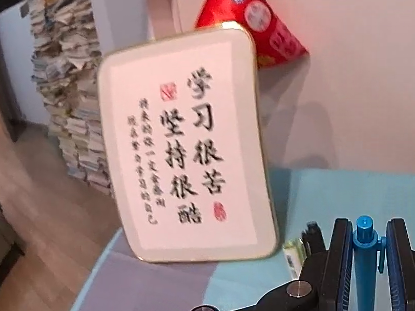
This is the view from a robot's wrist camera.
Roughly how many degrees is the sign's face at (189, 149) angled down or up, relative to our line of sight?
Down by 10°.
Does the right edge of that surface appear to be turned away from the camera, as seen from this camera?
No.
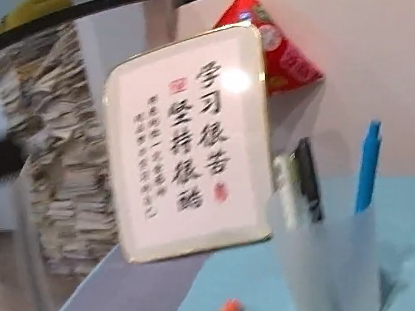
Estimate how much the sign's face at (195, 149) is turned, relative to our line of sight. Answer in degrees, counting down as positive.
-6
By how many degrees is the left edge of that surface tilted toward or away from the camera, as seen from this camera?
Away from the camera by 23°.
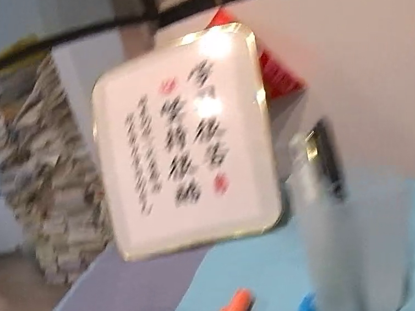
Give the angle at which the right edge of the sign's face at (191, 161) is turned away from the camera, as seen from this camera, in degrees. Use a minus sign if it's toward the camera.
-20
